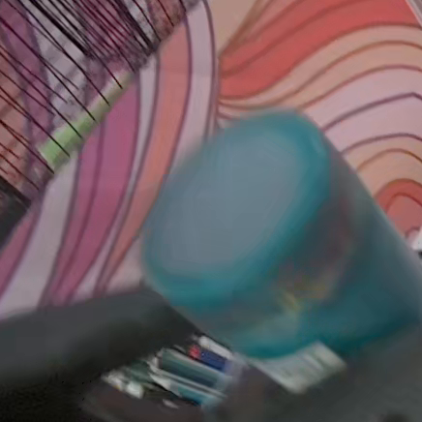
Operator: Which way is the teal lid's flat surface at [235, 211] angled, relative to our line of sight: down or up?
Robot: Up
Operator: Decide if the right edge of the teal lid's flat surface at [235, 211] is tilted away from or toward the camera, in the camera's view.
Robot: Toward
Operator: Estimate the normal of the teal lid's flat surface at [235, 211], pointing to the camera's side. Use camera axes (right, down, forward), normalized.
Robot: [-0.64, -0.56, -0.53]
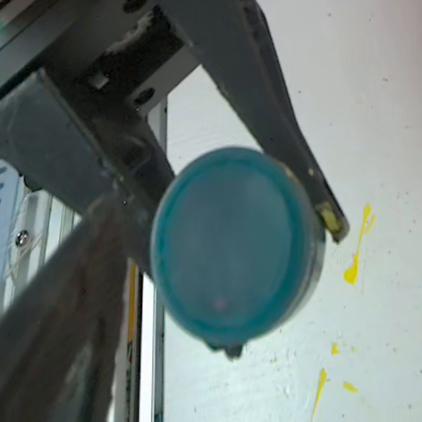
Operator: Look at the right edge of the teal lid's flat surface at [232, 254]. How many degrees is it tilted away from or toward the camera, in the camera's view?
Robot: 14 deg toward
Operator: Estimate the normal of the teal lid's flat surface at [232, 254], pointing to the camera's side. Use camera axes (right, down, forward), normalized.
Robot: [-0.27, -0.08, -0.96]
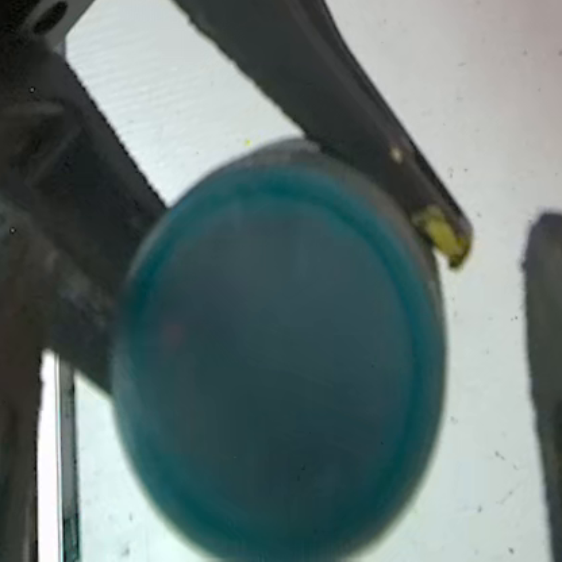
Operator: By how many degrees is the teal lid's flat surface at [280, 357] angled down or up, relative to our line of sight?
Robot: 12 deg down
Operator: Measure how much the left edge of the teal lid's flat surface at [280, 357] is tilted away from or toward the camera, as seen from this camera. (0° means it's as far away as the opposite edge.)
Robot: 10 deg away
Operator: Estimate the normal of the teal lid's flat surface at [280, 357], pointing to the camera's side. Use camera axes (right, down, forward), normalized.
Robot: [-0.16, 0.14, -0.98]
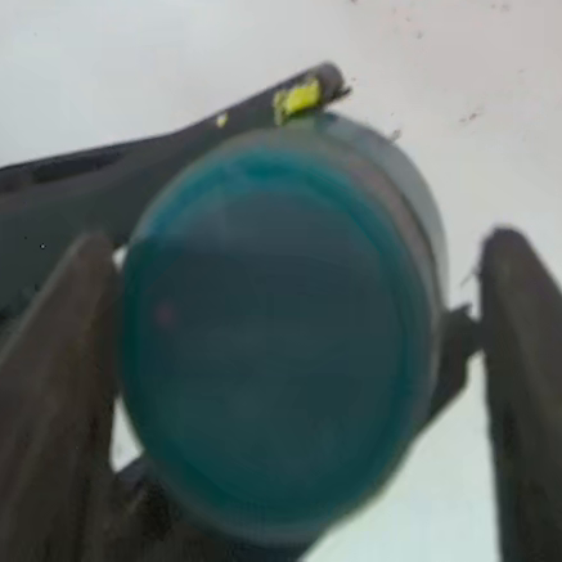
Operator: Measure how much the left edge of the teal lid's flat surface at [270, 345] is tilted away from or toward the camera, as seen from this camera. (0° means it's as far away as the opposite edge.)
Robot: 15 deg away
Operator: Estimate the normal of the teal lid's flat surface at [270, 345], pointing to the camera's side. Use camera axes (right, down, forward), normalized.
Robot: [-0.24, 0.27, -0.93]
